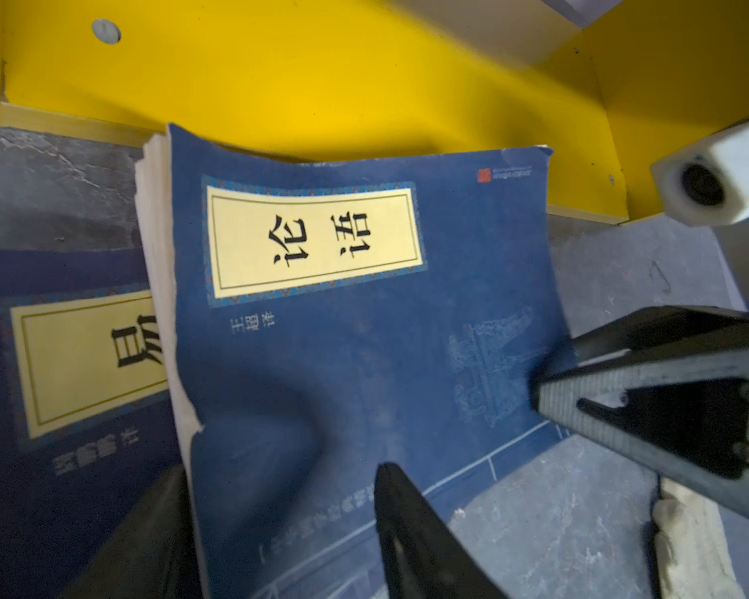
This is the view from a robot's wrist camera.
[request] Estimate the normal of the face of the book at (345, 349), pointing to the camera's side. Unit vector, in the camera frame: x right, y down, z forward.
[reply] [0.65, -0.13, -0.74]
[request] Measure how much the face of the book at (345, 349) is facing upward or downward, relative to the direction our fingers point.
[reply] up by 35°
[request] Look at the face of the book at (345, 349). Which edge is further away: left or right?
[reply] right
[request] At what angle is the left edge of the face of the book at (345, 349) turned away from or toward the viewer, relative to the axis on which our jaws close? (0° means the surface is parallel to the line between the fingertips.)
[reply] toward by 24°
